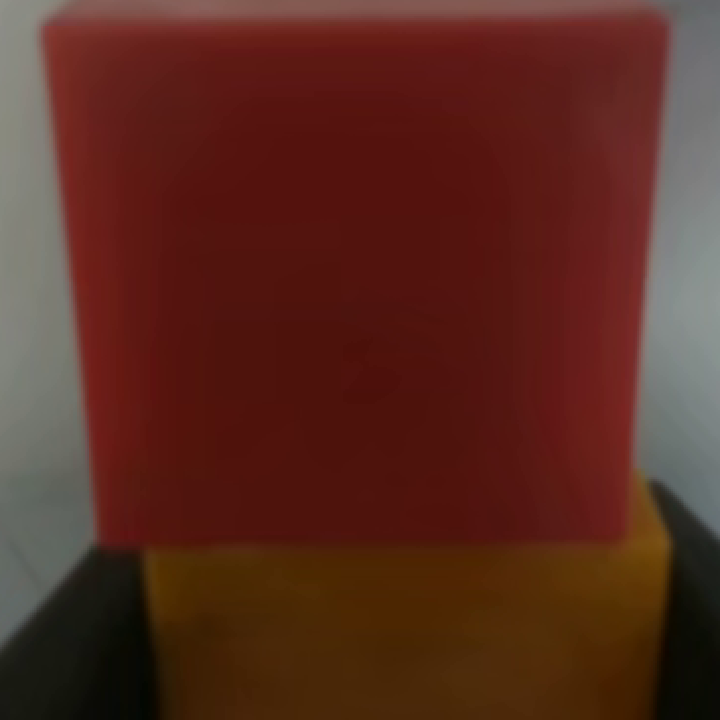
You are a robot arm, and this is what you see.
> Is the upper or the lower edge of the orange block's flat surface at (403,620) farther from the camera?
lower
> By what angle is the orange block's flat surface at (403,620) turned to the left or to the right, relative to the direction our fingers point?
right by 2°
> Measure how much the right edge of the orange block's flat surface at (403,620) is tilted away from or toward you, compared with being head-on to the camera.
away by 6°
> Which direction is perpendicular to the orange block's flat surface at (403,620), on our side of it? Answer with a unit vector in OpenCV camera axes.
(0.05, 0.42, -0.91)
